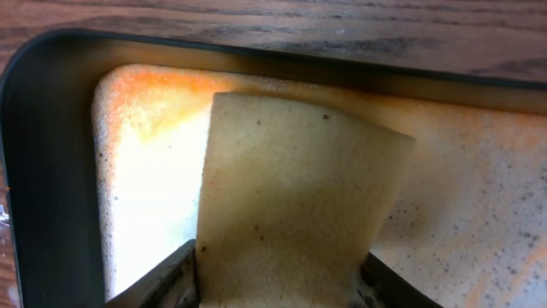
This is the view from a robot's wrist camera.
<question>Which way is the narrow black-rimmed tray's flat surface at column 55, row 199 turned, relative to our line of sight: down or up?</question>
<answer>Down</answer>
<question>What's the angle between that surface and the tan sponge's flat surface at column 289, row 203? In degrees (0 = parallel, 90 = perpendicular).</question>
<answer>80 degrees</answer>
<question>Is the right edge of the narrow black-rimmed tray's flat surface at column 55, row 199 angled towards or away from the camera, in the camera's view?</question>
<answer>Away</answer>
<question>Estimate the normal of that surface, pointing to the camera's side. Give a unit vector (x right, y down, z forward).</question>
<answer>x=0.96, y=0.17, z=-0.20</answer>
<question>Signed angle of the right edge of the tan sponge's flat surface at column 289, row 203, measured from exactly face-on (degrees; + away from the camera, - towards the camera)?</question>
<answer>-1</answer>
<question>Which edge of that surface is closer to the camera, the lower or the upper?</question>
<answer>Upper</answer>
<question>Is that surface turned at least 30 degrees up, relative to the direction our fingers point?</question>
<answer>No</answer>
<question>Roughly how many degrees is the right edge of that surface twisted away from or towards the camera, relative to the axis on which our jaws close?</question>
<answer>Towards by 4 degrees</answer>
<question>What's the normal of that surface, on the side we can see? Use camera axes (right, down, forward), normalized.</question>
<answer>x=-0.06, y=0.16, z=-0.99</answer>
